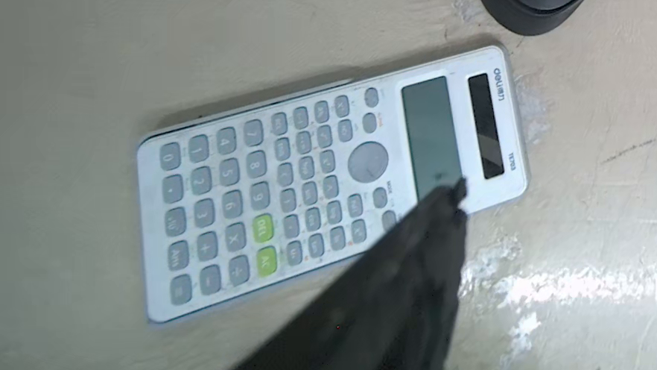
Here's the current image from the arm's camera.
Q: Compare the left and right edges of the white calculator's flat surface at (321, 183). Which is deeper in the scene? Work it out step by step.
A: Normal (right, down, forward): (-0.35, 0.14, -0.93)
Result: left
